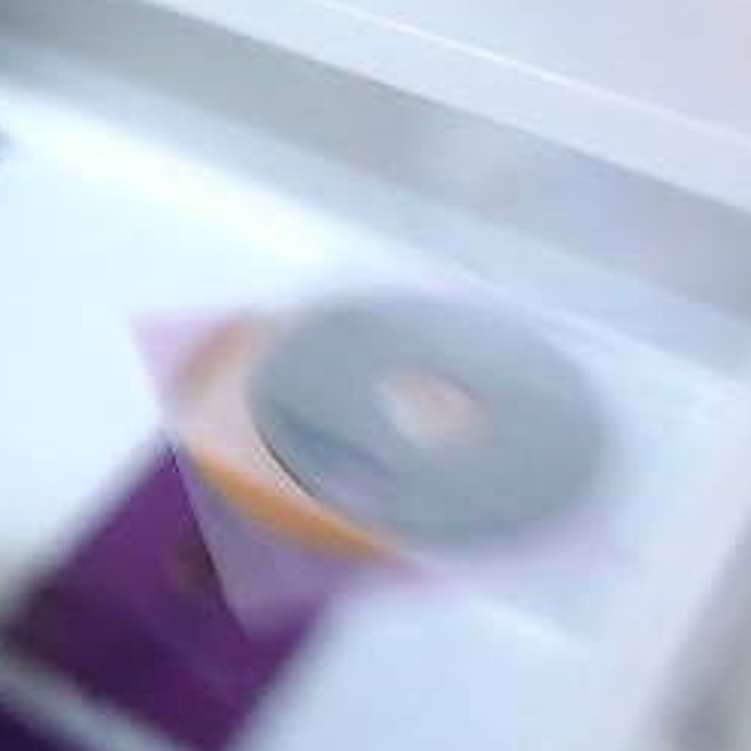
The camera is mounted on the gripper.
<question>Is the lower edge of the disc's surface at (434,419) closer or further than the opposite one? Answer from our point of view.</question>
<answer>Closer.</answer>
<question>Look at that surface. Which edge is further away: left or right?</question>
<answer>Right.</answer>
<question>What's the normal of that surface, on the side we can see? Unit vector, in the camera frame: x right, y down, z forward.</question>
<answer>[0.15, -0.72, -0.67]</answer>
